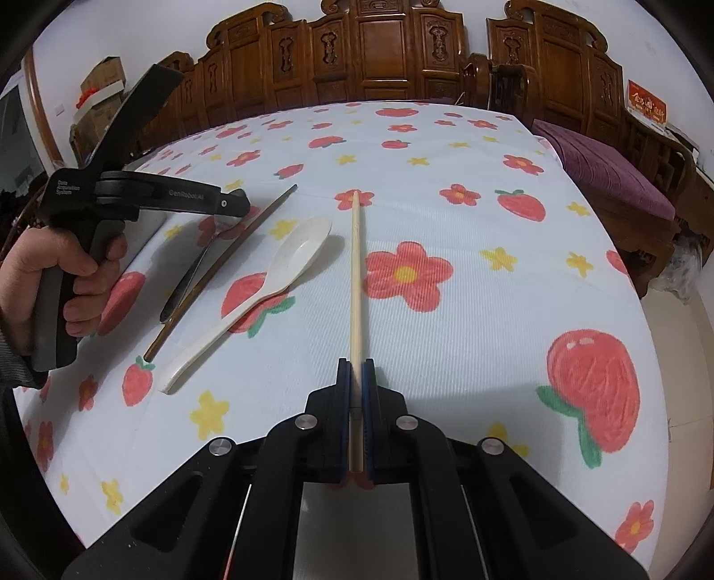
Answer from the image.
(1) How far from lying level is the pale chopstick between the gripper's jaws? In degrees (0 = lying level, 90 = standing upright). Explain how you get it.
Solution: Ends: lower (x=357, y=473); upper (x=355, y=191)
Axis, upper to lower (right, down, forward): [0.01, 0.77, -0.64]
Up: [-0.11, -0.64, -0.76]
Result: 0°
